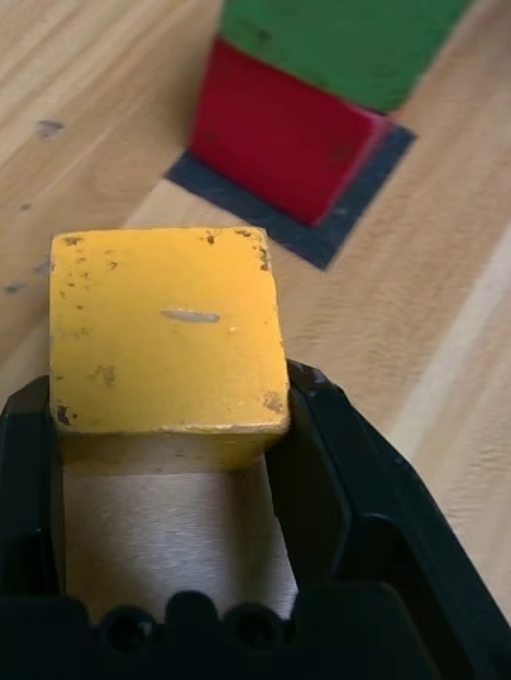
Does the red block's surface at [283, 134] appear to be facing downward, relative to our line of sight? Yes.
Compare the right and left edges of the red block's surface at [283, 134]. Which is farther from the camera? The left edge.
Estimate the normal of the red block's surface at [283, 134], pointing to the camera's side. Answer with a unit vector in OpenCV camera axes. [-0.51, 0.71, -0.48]
